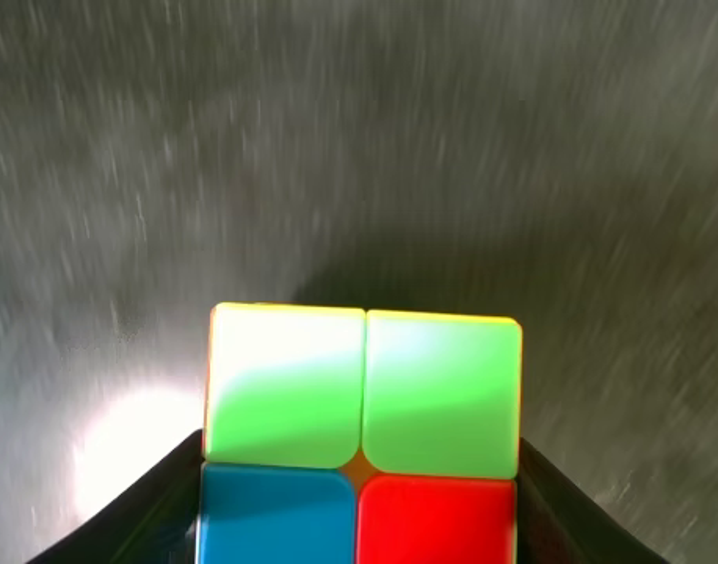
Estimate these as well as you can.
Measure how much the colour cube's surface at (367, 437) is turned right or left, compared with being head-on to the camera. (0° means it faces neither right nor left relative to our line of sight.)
2° right
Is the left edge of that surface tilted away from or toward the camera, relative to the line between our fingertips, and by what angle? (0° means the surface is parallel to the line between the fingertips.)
1° toward
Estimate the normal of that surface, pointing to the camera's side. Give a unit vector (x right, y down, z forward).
x=0.01, y=-0.17, z=-0.98
